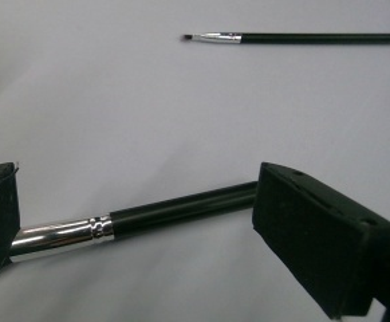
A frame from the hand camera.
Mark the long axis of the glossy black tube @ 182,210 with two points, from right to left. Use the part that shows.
260,193 and 112,225
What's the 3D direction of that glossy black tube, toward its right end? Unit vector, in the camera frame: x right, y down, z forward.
[0.92, -0.20, 0.33]
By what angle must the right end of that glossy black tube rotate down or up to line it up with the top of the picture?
Turn it 12° down
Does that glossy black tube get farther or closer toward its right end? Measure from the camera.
Farther
